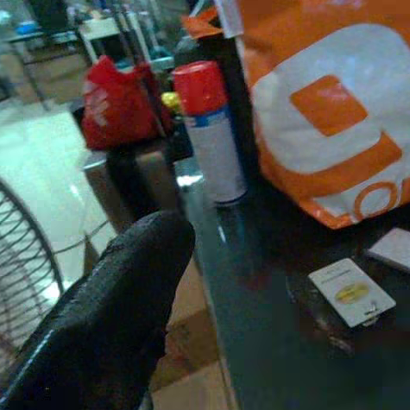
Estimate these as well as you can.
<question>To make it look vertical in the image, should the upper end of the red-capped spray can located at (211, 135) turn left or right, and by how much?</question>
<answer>Turn it right by 15 degrees.</answer>
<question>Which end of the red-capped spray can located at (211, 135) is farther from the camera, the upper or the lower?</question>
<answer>The lower end.</answer>
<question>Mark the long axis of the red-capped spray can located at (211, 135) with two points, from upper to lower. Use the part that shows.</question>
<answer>(192, 62) and (229, 202)</answer>
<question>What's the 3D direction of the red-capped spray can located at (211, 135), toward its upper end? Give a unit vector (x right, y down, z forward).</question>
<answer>x=-0.25, y=-0.81, z=-0.53</answer>
